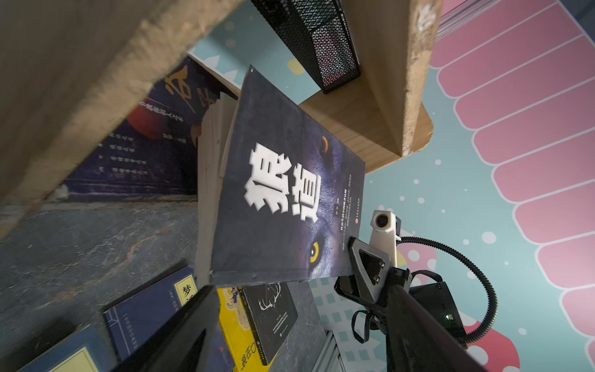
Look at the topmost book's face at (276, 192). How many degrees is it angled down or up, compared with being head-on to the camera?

3 degrees up.

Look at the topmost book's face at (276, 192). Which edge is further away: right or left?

Right.

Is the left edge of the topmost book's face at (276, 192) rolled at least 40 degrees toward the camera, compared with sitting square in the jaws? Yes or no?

Yes.

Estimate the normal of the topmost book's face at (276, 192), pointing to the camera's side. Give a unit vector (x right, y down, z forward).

x=0.80, y=-0.06, z=-0.60

